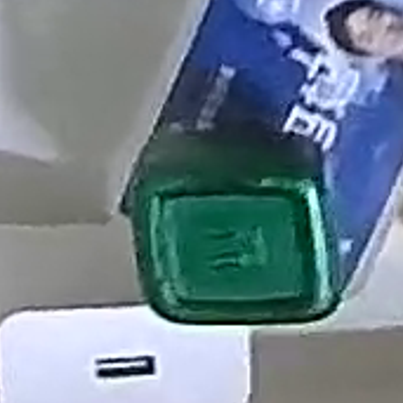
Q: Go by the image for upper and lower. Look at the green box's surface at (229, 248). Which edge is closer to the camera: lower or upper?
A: upper
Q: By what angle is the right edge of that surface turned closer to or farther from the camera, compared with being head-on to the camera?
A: 2° closer
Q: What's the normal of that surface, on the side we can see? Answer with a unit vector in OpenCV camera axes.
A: x=-0.06, y=0.29, z=-0.95
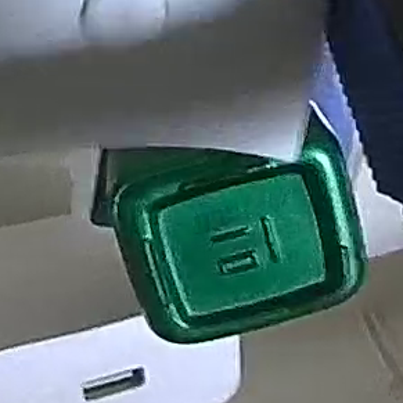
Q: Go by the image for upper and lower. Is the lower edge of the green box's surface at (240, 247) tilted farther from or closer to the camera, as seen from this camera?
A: farther
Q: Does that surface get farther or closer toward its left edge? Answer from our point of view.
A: closer
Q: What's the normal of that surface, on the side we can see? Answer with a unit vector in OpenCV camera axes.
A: x=0.13, y=0.39, z=-0.91
